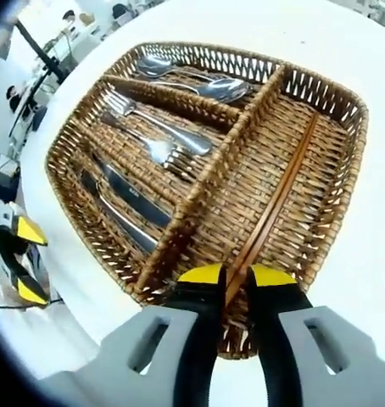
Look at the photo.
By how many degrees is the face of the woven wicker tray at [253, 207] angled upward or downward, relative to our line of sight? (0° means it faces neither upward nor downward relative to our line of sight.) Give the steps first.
Normal (right, down, forward): (-0.31, -0.17, -0.93)
Result: 9 deg up

